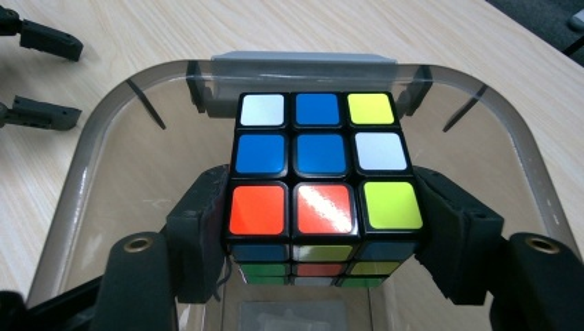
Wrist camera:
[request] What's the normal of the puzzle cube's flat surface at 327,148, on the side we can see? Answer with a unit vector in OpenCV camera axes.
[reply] x=-0.01, y=-0.50, z=-0.87
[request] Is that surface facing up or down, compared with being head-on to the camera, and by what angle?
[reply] up by 33 deg
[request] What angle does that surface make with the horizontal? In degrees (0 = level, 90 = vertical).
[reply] 7 deg
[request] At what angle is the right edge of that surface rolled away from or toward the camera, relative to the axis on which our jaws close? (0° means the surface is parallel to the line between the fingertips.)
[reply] toward by 1 deg
